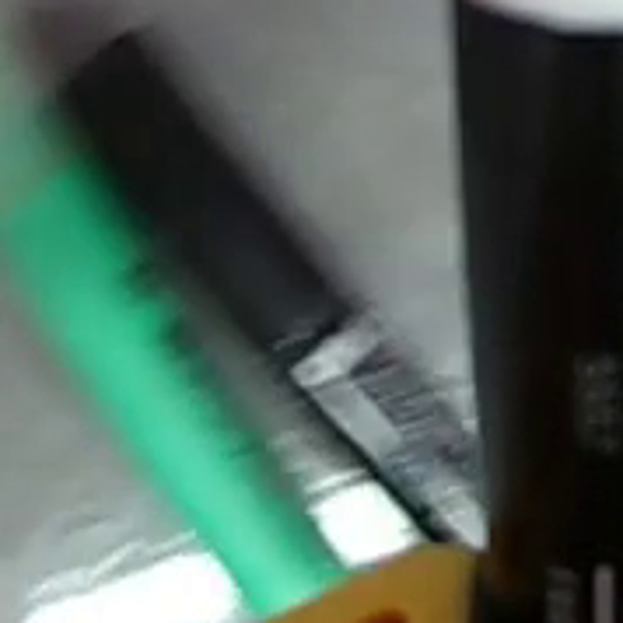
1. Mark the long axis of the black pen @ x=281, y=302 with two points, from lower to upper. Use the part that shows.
x=494, y=529 and x=80, y=62
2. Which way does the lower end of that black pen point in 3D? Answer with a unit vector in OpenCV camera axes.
(0.64, 0.73, 0.24)
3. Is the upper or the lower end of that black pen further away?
lower
